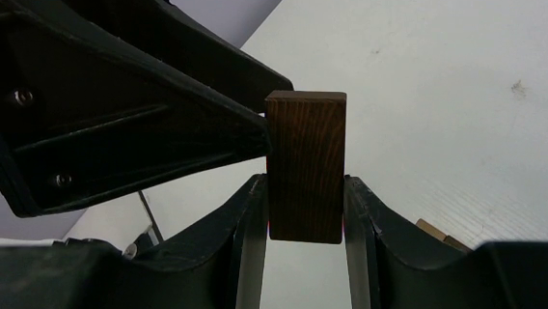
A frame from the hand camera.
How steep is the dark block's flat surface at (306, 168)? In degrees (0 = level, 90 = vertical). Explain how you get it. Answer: Normal (right, down, forward): (-0.17, 0.35, -0.92)
Up: (-0.58, -0.44, -0.69)
Result: 54 deg
